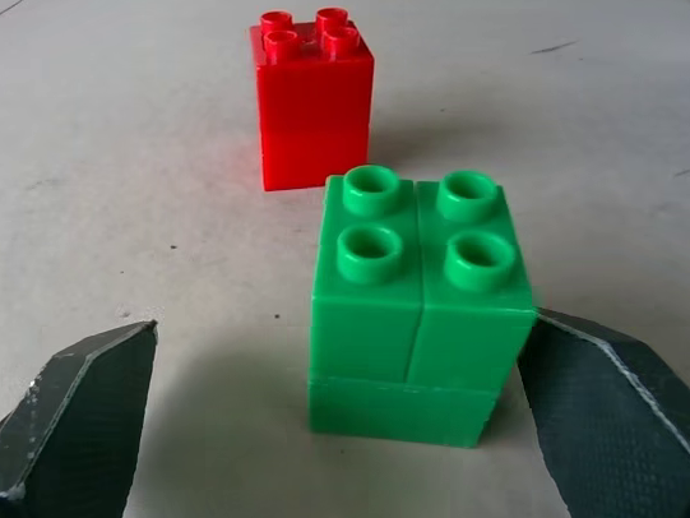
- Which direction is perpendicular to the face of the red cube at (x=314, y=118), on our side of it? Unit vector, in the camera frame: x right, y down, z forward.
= (0.23, 0.57, -0.79)
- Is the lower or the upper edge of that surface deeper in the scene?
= the lower edge
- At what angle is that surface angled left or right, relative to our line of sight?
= right by 12°
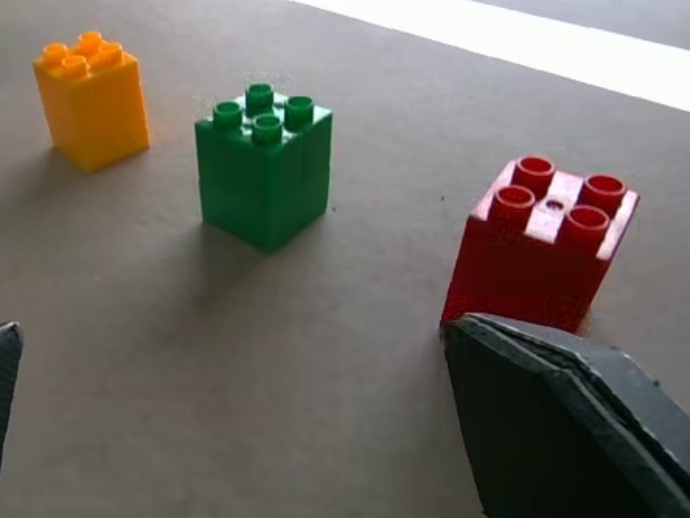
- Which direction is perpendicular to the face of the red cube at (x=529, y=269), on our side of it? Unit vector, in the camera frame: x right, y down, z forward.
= (-0.47, 0.53, -0.71)
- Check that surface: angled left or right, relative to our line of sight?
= left
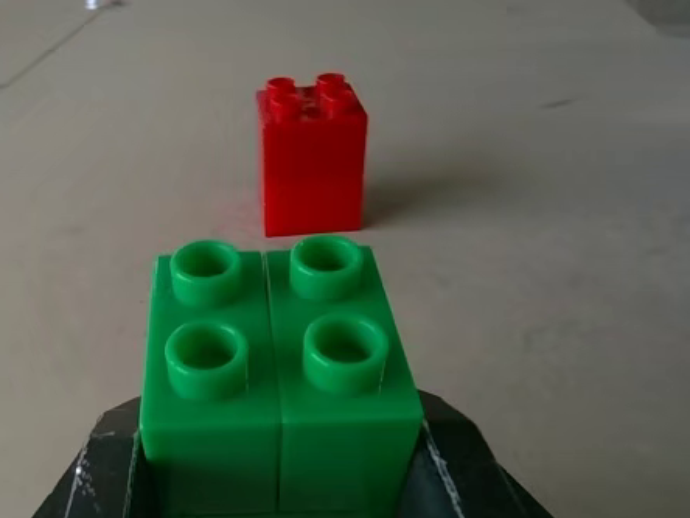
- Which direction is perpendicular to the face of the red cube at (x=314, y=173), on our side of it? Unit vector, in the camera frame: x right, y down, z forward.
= (0.20, 0.47, -0.86)
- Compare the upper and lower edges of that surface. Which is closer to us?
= the upper edge
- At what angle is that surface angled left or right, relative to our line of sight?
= right by 10°
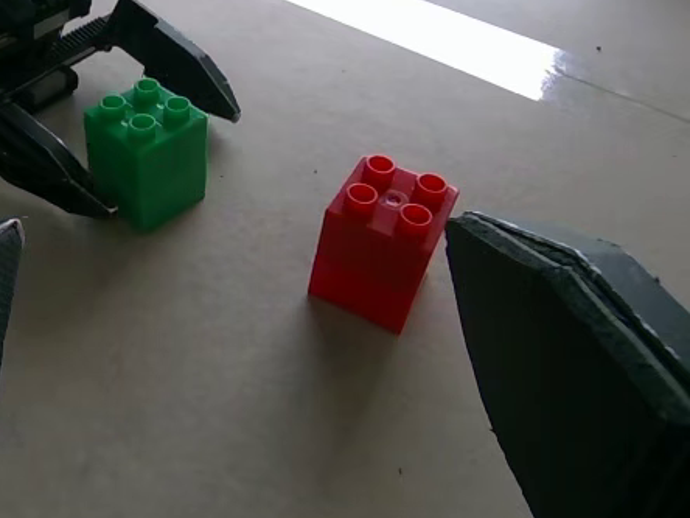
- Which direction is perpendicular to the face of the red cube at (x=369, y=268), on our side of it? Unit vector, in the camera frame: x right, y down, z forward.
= (-0.34, 0.64, -0.69)
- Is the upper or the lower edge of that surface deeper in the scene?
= the lower edge
